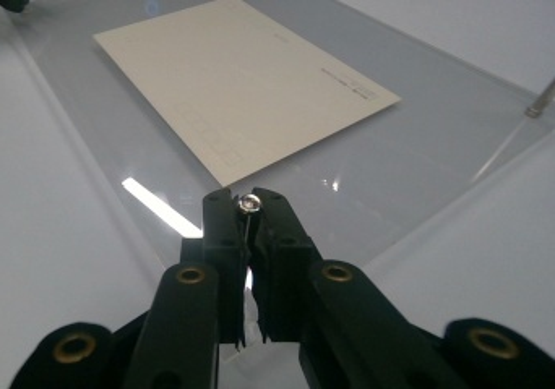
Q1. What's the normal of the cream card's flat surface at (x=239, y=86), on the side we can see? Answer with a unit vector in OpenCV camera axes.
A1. [0.12, -0.61, -0.78]

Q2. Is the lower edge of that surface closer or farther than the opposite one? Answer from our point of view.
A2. closer

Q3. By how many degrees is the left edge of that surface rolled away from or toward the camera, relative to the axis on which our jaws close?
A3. away by 2 degrees

